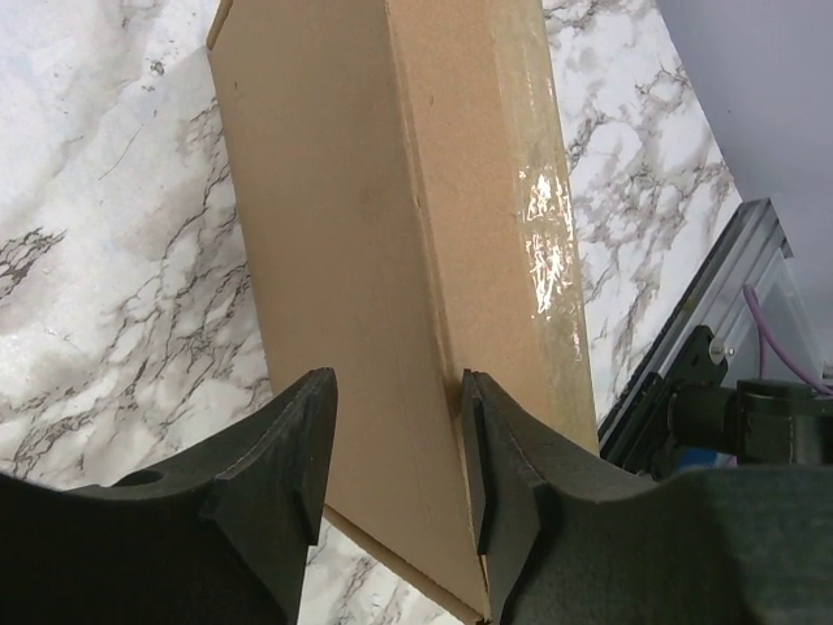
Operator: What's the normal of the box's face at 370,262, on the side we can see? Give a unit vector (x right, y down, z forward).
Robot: x=-0.82, y=0.17, z=-0.54
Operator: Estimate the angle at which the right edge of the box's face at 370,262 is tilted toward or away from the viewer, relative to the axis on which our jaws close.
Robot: Toward the viewer by 55°.
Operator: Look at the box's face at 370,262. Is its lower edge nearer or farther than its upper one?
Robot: Farther.
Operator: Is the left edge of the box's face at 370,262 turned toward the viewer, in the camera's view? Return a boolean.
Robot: False
